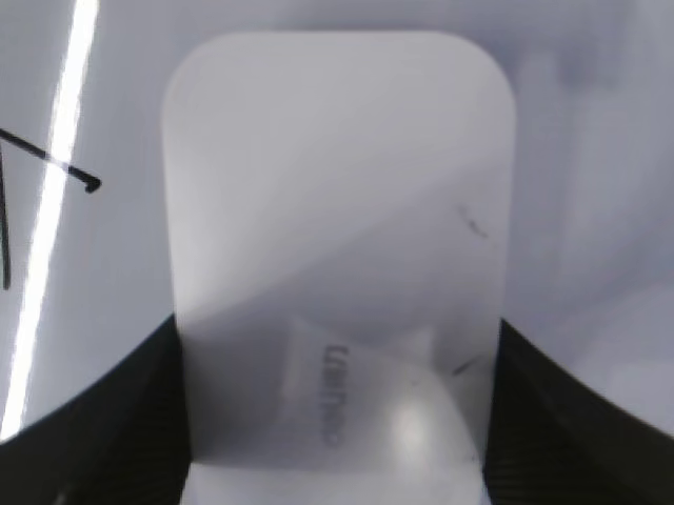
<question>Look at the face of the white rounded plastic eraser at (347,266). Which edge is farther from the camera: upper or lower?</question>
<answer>Lower</answer>
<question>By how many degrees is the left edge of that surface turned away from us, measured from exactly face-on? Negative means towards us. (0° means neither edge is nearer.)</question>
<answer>1</answer>
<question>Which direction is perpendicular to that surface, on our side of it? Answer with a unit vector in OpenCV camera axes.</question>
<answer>x=-0.04, y=0.29, z=-0.96</answer>
